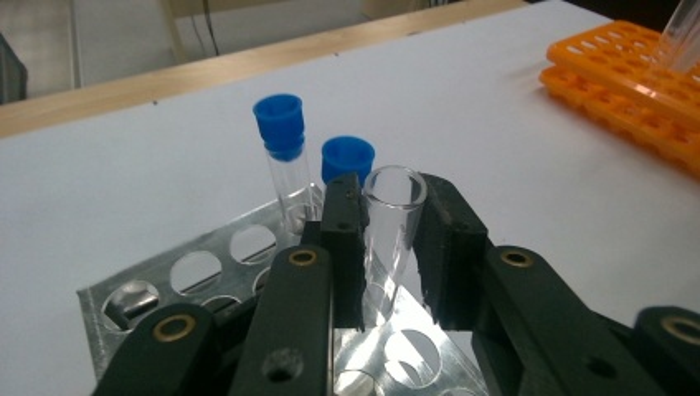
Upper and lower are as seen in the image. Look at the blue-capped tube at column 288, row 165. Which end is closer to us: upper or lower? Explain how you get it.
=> Ends: upper column 274, row 95; lower column 302, row 232
Axis, lower to upper (right, down, forward): [-0.02, -0.67, -0.74]
Result: the upper end
